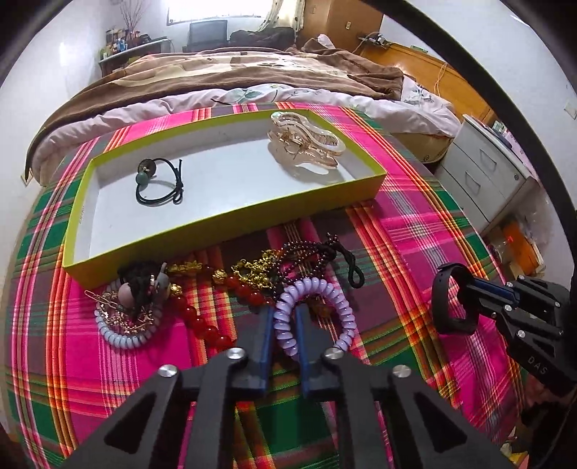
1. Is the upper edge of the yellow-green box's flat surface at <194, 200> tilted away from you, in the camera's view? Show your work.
Normal (right, down, forward): x=0.14, y=-0.60, z=-0.79
Result: Yes.
